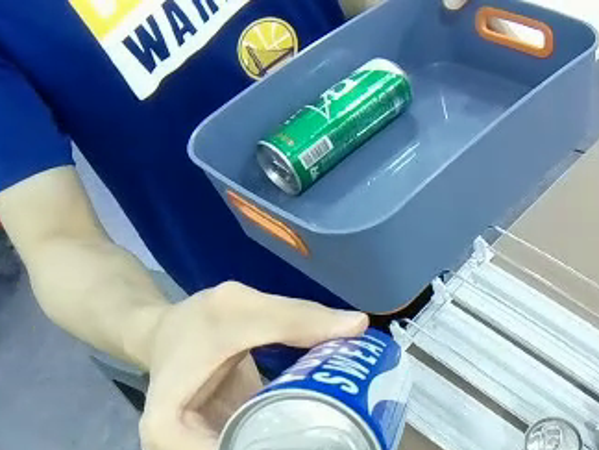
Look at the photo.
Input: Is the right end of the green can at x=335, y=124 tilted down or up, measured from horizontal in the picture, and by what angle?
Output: 37° up
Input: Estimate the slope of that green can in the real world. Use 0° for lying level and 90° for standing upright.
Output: 3°
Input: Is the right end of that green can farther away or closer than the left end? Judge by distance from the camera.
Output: Farther away
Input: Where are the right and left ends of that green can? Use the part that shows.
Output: x=405, y=74 and x=268, y=176
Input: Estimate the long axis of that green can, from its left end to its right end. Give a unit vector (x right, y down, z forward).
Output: x=0.73, y=-0.63, z=0.29
